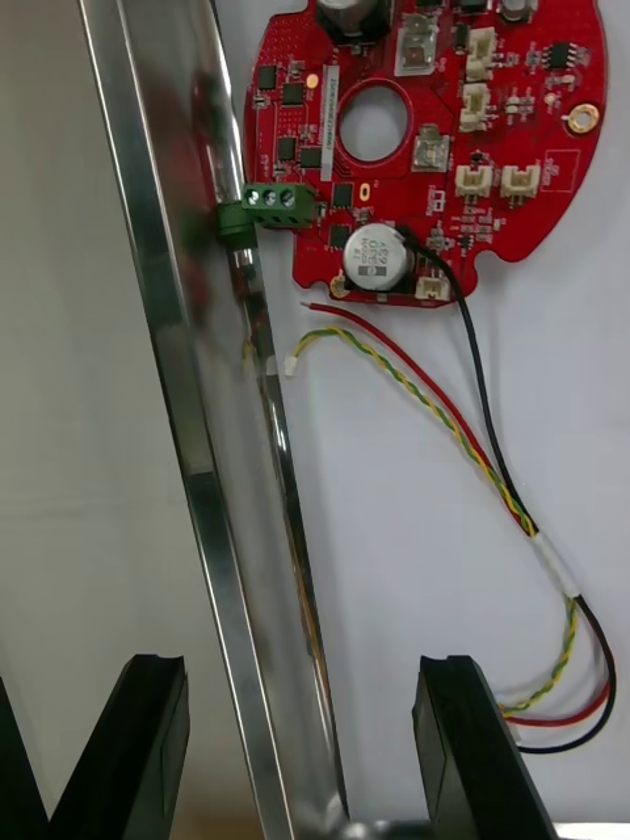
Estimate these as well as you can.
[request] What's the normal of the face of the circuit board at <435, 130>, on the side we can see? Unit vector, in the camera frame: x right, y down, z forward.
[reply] [-0.30, 0.22, -0.93]
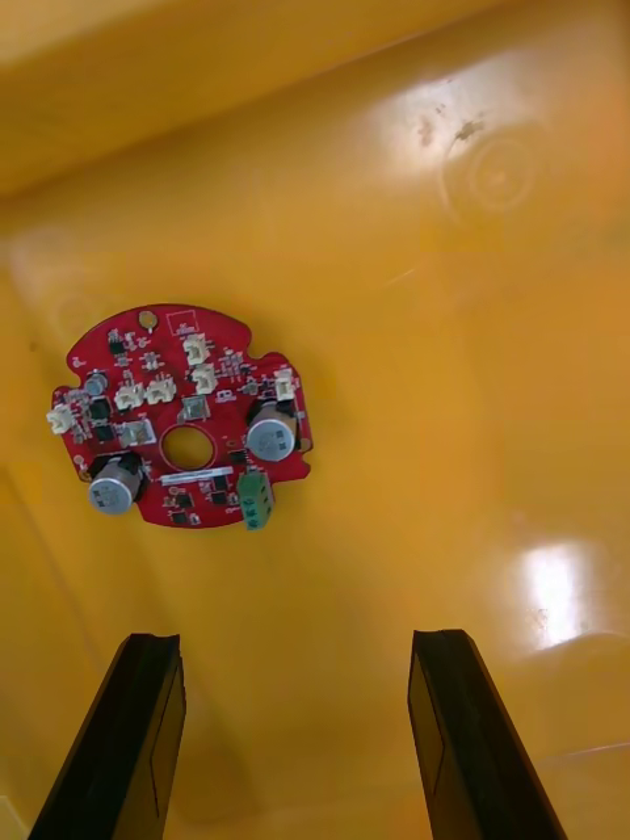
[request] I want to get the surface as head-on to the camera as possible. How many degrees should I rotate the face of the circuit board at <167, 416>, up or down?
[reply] turn it up by 28°
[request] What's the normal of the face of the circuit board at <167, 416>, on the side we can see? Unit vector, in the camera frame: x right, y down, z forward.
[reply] [0.01, 0.46, -0.89]
